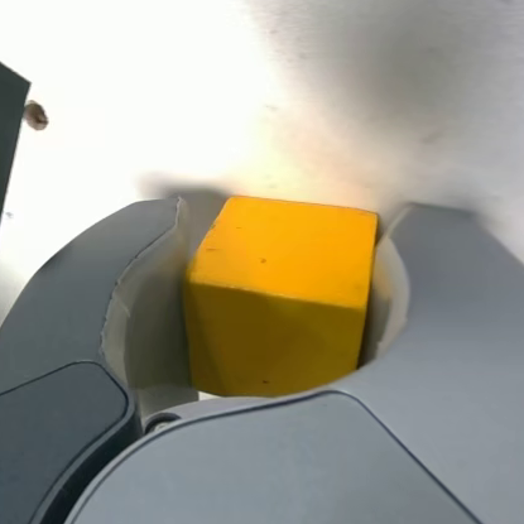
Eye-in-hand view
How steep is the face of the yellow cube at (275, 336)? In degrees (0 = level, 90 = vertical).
5 deg

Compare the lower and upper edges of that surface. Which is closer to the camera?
upper

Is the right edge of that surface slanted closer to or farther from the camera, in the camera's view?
closer

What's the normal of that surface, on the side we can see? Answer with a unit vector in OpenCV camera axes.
(-0.23, 0.51, -0.83)

